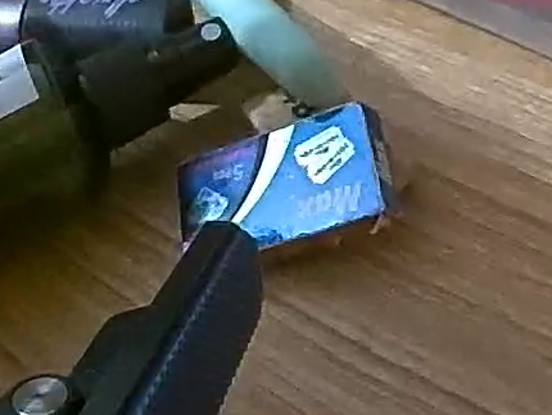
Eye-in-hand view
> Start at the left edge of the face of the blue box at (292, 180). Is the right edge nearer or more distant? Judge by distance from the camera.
Nearer.
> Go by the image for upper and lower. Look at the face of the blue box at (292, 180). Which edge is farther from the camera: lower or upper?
Upper.
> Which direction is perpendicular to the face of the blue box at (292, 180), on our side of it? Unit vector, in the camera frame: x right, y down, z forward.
(-0.43, -0.34, -0.83)
